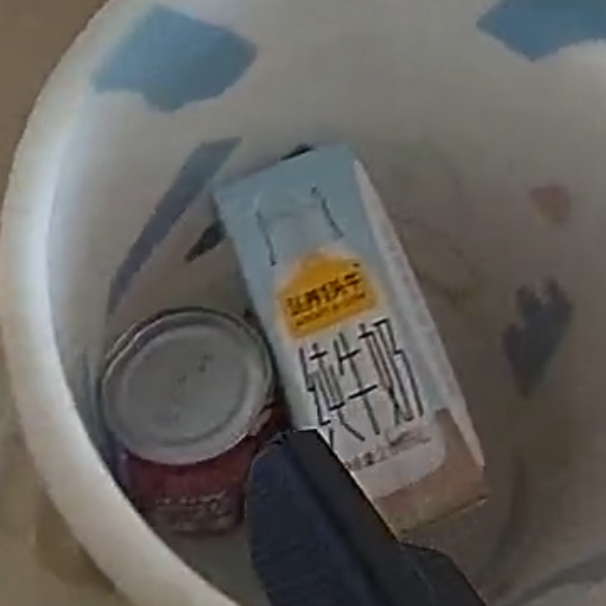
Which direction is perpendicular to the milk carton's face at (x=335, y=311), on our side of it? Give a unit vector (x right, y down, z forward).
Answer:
(-0.06, -0.31, -0.95)
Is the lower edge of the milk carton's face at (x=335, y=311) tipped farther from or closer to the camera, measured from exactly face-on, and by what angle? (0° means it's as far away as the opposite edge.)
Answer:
18° closer
